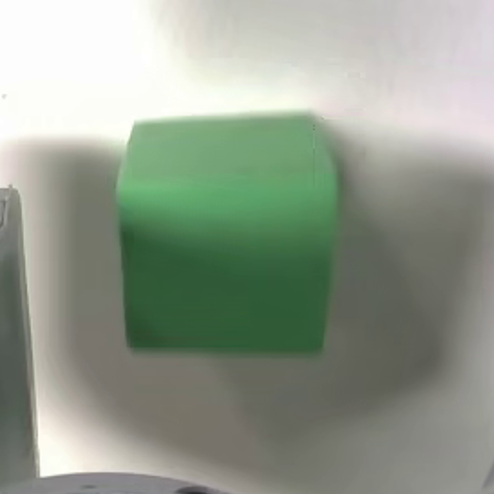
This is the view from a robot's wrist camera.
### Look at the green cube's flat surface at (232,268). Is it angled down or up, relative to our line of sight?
Down

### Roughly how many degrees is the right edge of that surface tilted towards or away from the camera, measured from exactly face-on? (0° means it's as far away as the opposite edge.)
3° away

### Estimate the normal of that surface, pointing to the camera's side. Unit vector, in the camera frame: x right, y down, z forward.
x=0.06, y=0.48, z=-0.87

